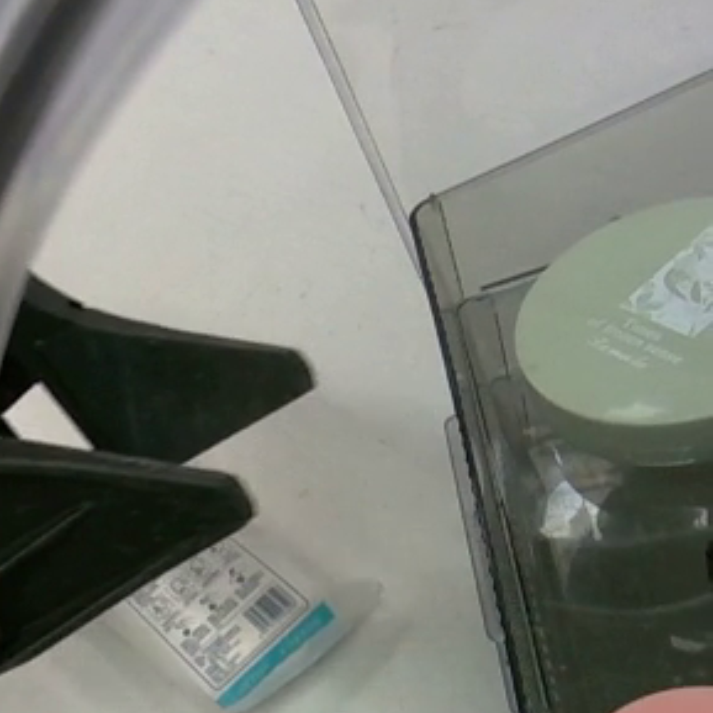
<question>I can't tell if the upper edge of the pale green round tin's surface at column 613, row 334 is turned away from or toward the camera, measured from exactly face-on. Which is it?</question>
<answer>Away.</answer>
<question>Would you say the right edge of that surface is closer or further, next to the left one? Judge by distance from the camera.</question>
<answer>Closer.</answer>
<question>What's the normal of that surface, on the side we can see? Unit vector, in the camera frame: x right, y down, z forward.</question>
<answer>(-0.29, -0.58, -0.76)</answer>
